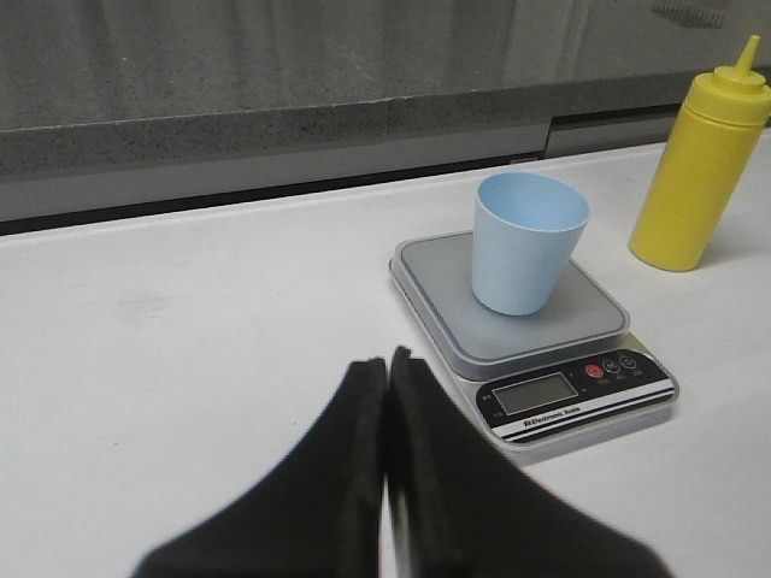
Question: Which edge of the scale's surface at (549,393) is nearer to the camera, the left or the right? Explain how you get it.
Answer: Normal (right, down, forward): (0.10, -0.69, -0.71)
Result: The left edge

